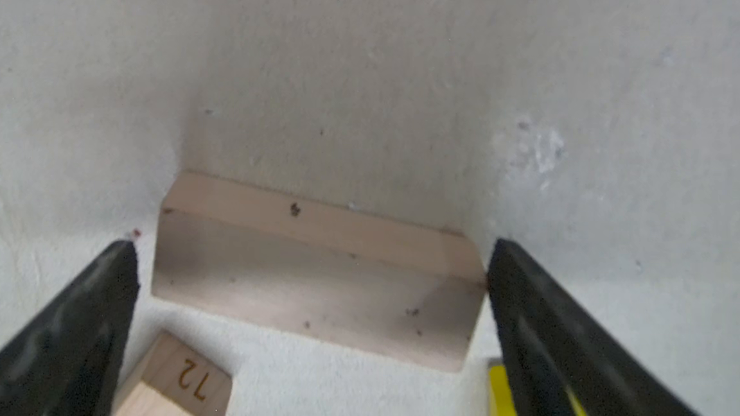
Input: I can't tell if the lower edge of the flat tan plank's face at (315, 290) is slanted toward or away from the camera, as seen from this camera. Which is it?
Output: away from the camera
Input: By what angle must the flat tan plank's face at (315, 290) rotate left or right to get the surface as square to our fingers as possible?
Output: turn it 5° right
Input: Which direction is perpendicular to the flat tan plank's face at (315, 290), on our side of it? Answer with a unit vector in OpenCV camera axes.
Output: x=0.03, y=0.54, z=-0.84
